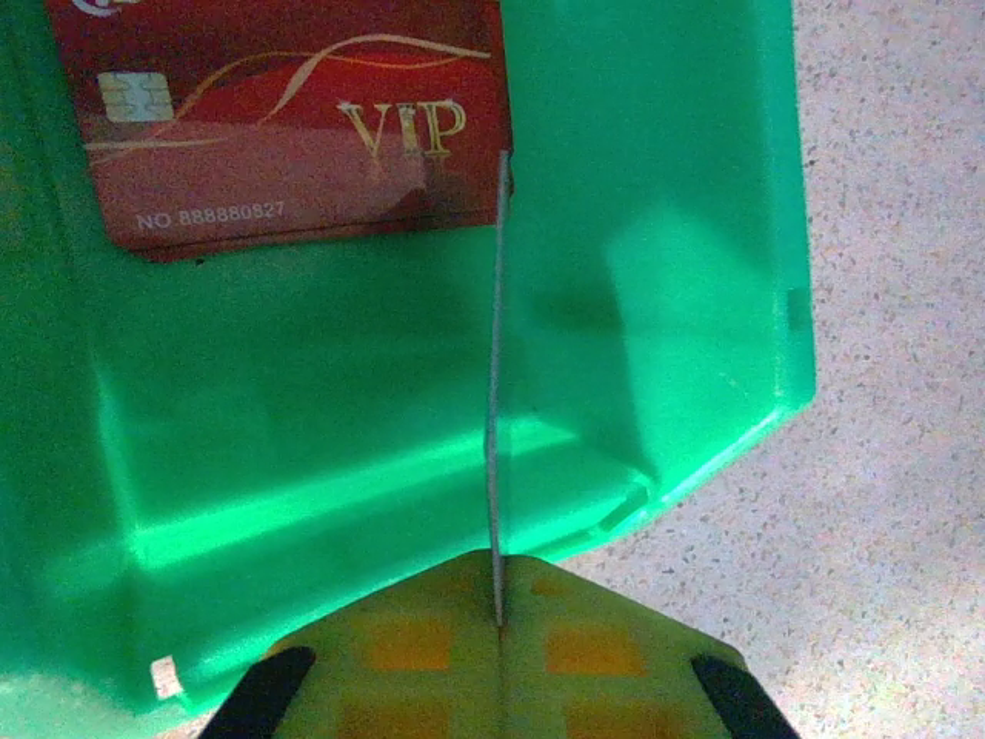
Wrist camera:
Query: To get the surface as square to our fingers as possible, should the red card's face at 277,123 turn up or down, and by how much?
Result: Turn it down by 19 degrees
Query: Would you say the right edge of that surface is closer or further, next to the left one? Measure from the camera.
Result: Further
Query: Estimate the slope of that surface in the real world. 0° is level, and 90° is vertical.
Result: 2 degrees
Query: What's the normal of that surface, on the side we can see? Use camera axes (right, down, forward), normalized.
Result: x=0.46, y=0.12, z=-0.88
